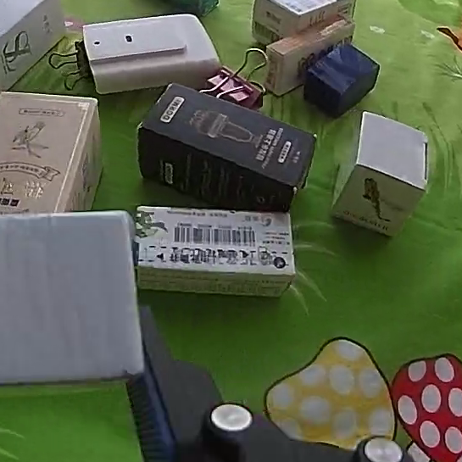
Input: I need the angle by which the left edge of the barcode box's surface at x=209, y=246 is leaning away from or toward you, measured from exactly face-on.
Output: toward me by 10 deg
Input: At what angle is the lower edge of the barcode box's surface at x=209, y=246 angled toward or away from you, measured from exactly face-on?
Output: toward me by 29 deg
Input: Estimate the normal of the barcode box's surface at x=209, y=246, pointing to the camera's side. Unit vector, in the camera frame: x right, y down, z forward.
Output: [0.18, -0.51, -0.84]
